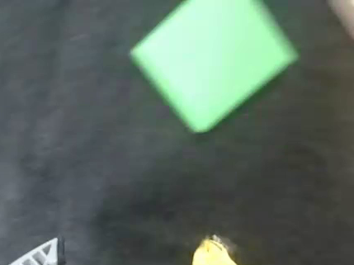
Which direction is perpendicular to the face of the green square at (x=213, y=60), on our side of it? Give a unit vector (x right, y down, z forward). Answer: [0.14, 0.10, -0.99]
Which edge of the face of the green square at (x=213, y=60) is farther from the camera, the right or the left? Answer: Right
